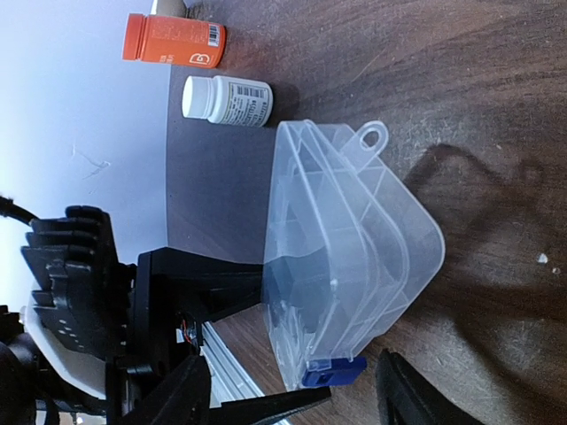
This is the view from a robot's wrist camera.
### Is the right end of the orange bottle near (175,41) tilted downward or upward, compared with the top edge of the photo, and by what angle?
downward by 8 degrees

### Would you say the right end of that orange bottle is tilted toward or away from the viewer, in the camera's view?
away from the viewer

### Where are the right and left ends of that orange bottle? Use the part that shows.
(223,50) and (125,36)

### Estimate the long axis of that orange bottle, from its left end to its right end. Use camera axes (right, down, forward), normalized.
x=0.85, y=-0.02, z=0.52

